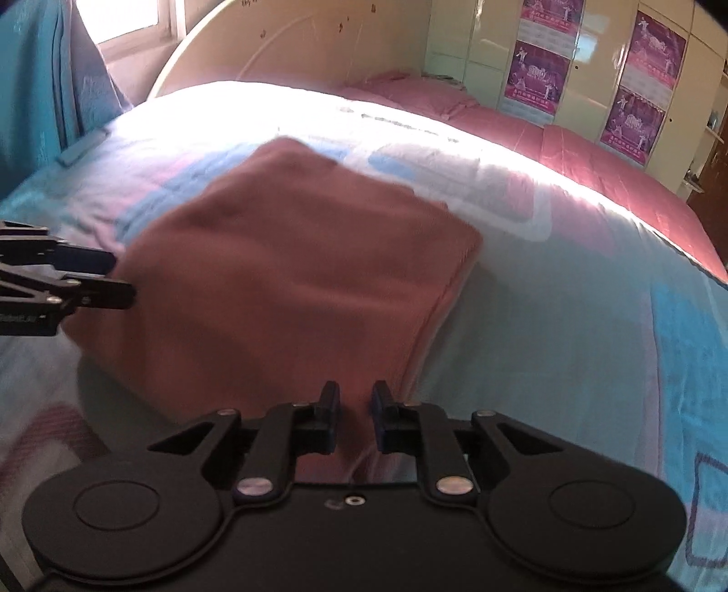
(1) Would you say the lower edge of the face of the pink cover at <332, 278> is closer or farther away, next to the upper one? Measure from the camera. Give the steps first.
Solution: Normal (right, down, forward): x=0.13, y=-0.60, z=-0.79
Result: Closer
